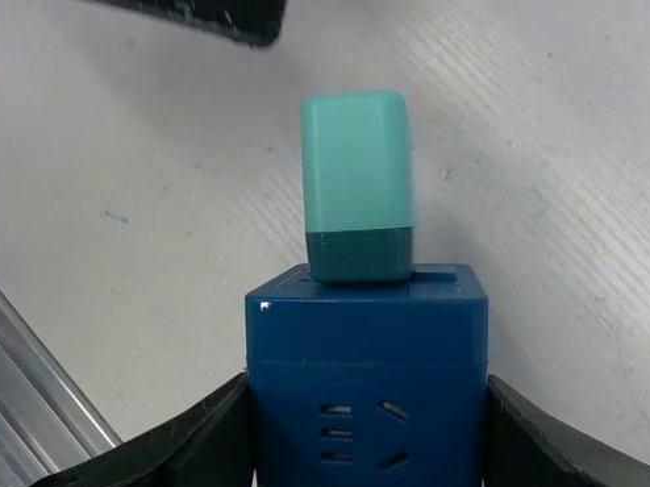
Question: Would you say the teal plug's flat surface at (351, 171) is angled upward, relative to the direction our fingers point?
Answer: Yes

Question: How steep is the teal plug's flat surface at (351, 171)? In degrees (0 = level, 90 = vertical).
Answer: 11 degrees

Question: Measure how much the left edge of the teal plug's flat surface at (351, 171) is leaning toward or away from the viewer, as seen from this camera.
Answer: 7 degrees away from the viewer

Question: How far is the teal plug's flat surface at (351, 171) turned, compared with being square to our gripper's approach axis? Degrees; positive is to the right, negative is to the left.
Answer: -5

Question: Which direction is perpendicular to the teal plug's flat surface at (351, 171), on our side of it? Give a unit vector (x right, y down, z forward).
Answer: (-0.16, 0.02, -0.99)

